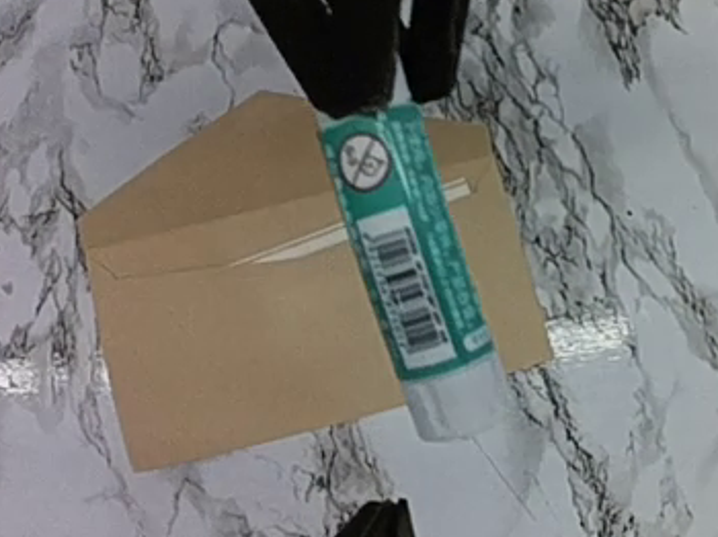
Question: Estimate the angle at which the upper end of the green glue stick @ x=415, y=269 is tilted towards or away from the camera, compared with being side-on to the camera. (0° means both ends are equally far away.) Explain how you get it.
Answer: Ends: upper x=368, y=101; lower x=469, y=435
Axis, lower to upper (right, down, forward): (-0.29, -0.95, -0.09)
Result: Towards the camera by 7°.

